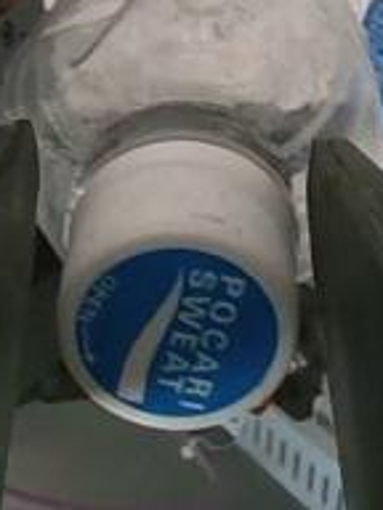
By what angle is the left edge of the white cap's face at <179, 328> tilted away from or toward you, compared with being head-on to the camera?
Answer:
4° away
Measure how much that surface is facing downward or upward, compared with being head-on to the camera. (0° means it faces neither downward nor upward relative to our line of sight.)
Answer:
34° down
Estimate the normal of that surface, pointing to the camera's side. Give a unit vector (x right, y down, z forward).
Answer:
[-0.05, 0.50, -0.87]
